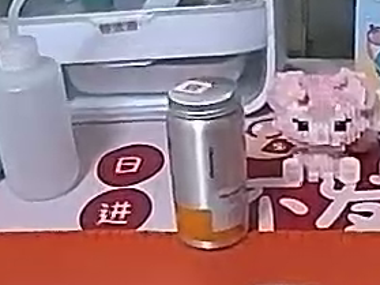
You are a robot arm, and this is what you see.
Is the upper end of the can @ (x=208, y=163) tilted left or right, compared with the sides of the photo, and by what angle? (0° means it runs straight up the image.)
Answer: 5° left
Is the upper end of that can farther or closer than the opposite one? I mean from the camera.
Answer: closer
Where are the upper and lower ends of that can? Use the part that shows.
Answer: (x=200, y=78) and (x=216, y=249)
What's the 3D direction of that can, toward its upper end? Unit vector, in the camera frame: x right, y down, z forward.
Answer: [-0.10, -0.91, -0.39]
